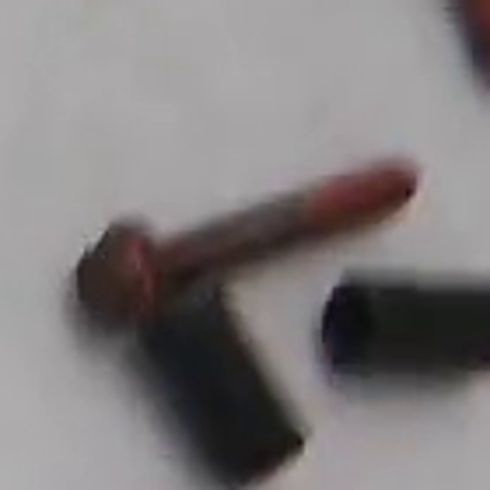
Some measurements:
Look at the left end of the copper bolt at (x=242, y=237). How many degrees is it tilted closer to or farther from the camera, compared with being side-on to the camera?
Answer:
32° closer
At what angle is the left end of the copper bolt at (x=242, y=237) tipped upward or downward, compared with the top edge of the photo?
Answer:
19° down
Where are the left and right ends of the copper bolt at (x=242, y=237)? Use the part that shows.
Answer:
(x=78, y=295) and (x=417, y=175)
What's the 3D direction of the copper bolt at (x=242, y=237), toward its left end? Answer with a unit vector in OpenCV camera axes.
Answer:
(-0.81, 0.27, -0.52)
